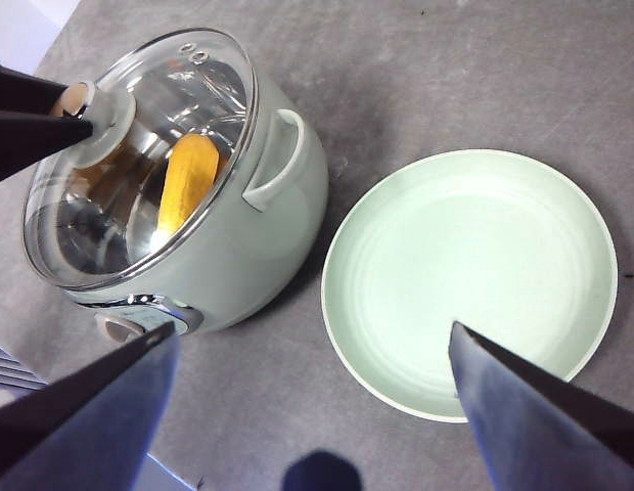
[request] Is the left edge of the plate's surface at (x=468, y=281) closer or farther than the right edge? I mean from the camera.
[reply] Farther.
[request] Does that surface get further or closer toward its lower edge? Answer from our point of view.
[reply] Closer.
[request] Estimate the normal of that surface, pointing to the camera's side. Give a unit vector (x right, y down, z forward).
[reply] [-0.47, -0.38, -0.79]
